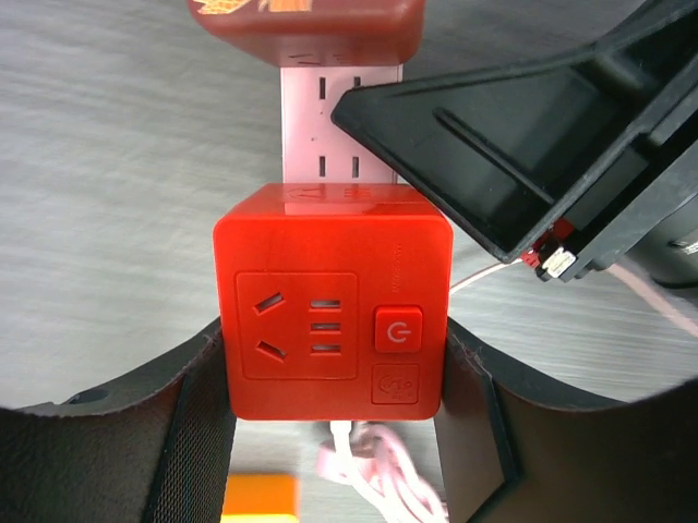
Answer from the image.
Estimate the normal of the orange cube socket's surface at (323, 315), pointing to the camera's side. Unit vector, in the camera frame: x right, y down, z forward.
(0.02, 0.29, -0.96)
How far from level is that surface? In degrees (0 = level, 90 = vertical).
10 deg.
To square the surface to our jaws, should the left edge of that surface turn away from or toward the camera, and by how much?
0 deg.
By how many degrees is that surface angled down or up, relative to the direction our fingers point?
33 deg up.
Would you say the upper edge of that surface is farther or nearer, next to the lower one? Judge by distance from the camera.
Nearer.
